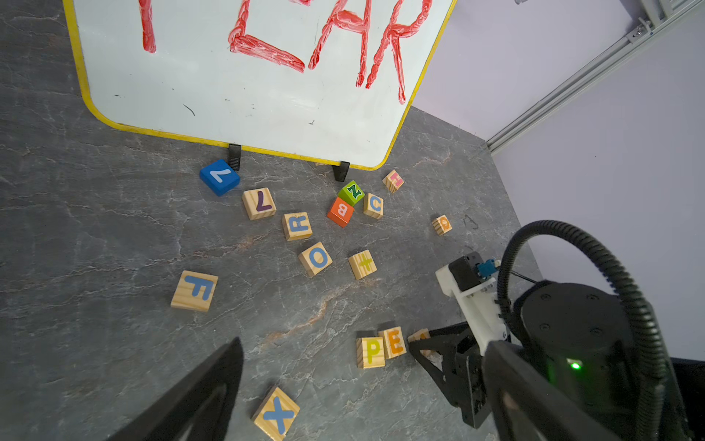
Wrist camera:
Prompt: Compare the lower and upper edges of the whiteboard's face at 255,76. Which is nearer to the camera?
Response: upper

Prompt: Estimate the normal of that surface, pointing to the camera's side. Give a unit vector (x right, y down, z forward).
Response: [0.39, 0.63, -0.67]

